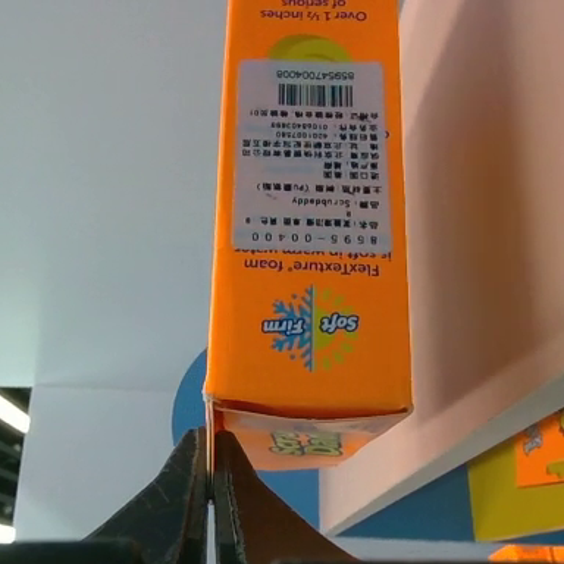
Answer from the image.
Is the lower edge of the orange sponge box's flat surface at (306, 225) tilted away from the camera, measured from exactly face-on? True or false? false
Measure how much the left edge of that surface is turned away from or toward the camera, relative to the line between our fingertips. 4 degrees away
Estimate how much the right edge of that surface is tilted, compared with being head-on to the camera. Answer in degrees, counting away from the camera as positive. 5
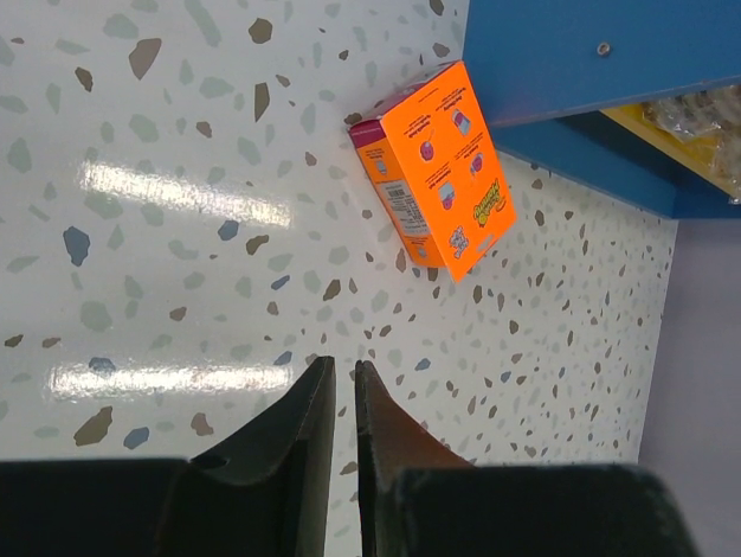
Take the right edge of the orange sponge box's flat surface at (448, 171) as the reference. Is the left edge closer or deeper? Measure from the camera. closer
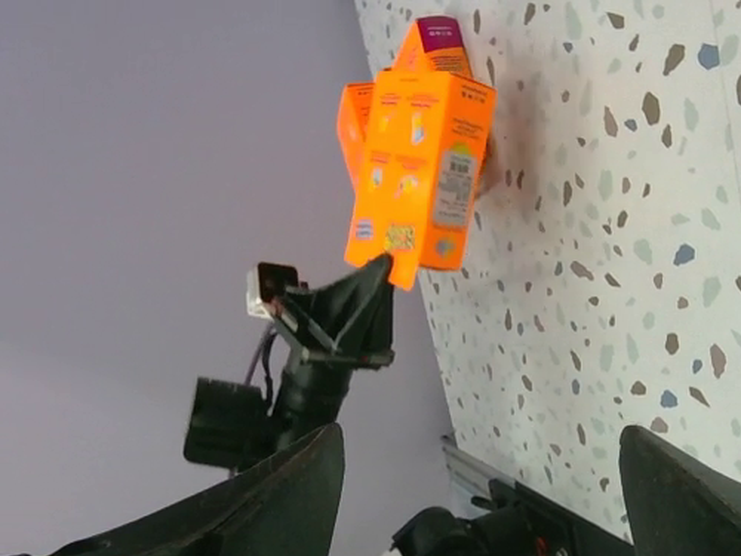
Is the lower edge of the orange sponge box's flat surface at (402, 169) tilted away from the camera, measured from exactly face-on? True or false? false
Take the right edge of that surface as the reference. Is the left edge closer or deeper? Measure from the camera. deeper
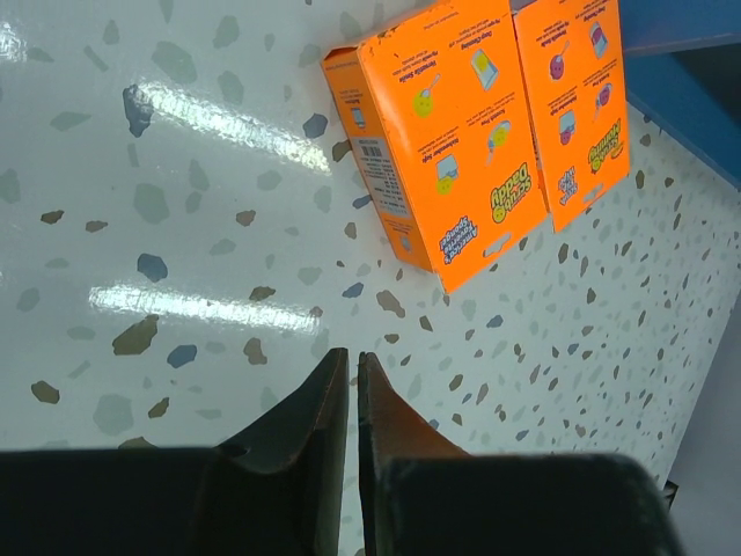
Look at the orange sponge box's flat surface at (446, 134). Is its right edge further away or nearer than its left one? further away
